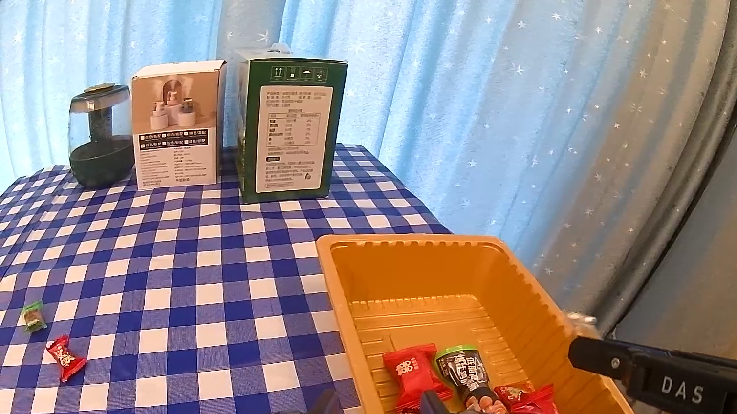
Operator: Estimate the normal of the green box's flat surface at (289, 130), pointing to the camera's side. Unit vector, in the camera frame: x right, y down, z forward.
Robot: x=0.38, y=0.47, z=-0.80
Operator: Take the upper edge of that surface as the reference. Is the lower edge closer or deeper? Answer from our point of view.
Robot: Deeper
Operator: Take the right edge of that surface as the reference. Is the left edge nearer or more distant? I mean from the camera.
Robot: Nearer
